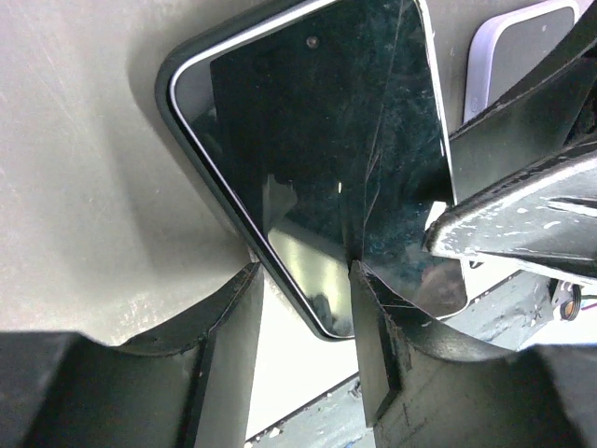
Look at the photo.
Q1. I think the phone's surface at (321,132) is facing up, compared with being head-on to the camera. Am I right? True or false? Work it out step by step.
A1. Normal (right, down, forward): [0.29, 0.47, -0.83]
Result: False.

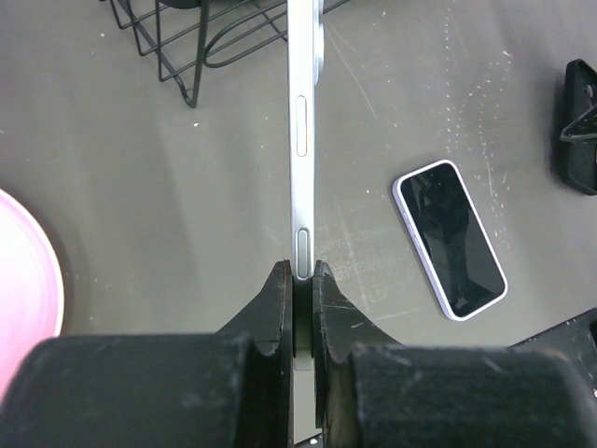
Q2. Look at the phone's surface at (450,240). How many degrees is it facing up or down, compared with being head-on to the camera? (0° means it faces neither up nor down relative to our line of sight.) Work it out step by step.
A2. Normal (right, down, forward): [0.24, -0.14, -0.96]
Result: Up by 7 deg.

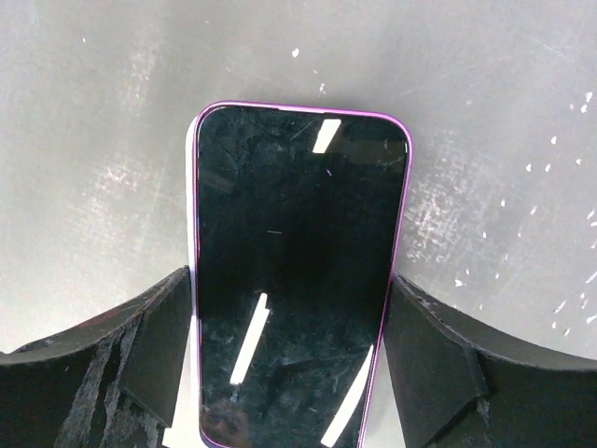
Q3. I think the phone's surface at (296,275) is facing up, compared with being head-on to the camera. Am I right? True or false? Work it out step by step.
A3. Normal (right, down, forward): [-0.04, 0.25, -0.97]
Result: False.

